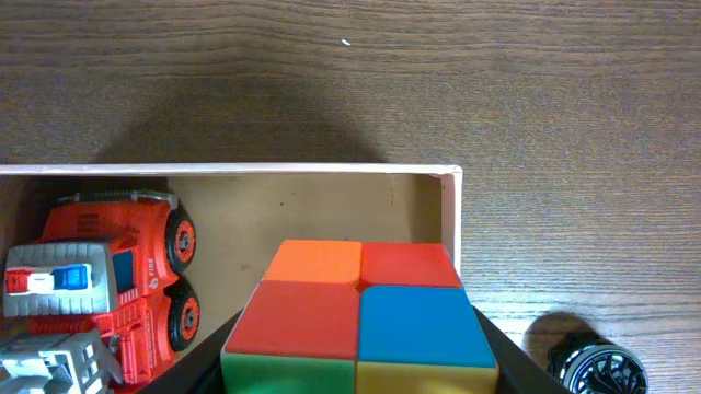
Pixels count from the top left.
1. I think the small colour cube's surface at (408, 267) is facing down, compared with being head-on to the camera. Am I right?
no
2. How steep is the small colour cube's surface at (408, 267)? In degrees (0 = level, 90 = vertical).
72°
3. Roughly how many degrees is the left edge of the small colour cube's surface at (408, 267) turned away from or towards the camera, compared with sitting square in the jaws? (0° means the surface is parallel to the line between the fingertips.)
2° towards the camera
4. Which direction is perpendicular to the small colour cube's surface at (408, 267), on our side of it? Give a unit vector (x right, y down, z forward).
[0.05, -0.93, -0.37]
